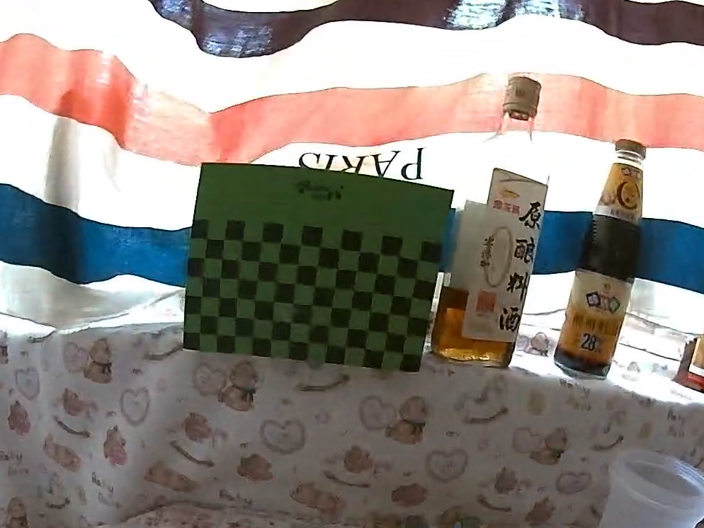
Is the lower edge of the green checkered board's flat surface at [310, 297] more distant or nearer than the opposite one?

More distant.

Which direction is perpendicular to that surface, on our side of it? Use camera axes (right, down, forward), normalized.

x=0.00, y=0.09, z=-1.00

